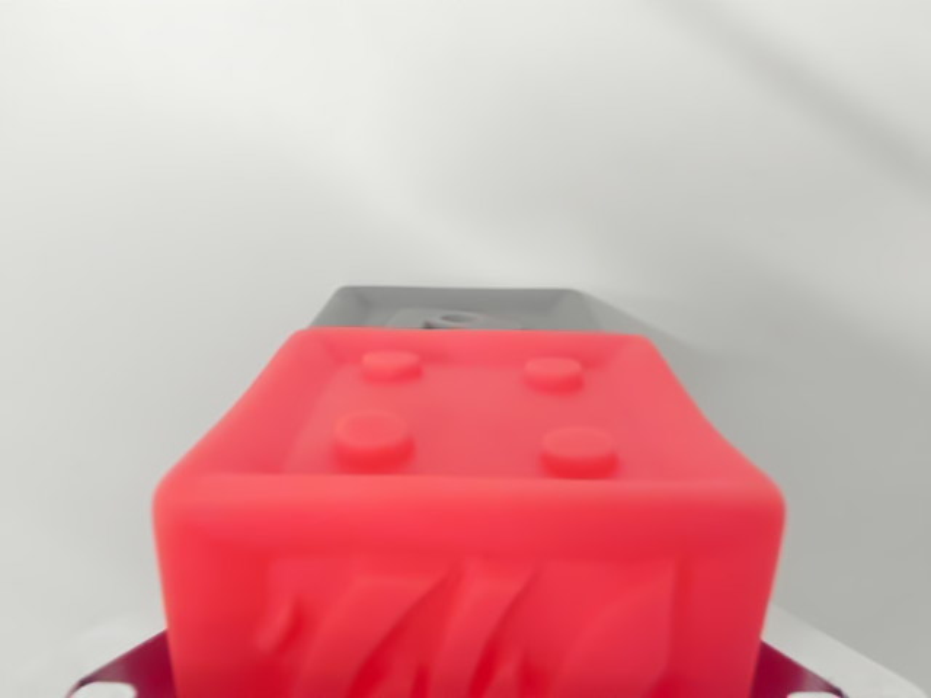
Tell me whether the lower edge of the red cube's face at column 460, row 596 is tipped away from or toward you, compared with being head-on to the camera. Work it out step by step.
Normal (right, down, forward): [0.03, 0.32, -0.95]
Result: away

